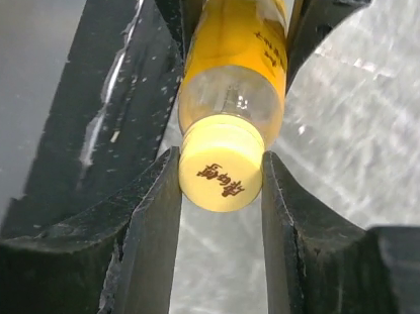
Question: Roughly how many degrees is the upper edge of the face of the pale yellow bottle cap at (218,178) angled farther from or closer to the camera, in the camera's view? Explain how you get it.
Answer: Normal (right, down, forward): (0.00, 0.53, -0.85)
Result: 35° closer

